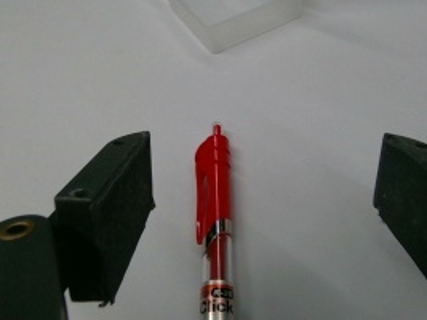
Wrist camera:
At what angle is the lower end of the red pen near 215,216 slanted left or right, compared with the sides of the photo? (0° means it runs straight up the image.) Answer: 3 deg right.
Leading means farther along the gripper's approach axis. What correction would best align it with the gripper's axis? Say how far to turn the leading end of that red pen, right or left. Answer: Turn it 4 deg right.
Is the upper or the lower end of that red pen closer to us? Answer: Lower.
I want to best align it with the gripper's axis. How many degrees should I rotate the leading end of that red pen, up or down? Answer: Turn it 30 deg down.
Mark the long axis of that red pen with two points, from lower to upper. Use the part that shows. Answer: 219,319 and 211,125
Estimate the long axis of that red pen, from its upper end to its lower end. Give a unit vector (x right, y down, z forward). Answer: [0.04, 0.80, -0.60]
